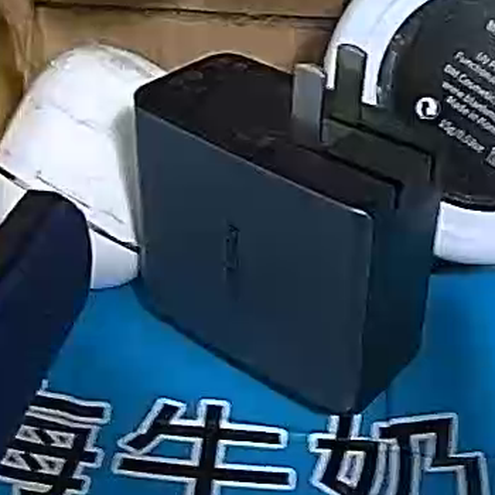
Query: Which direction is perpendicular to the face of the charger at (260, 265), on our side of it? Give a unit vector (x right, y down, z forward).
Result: [-0.61, 0.45, -0.65]
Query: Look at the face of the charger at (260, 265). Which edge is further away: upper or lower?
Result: Lower.
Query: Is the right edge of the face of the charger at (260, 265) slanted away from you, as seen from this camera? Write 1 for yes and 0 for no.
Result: 0
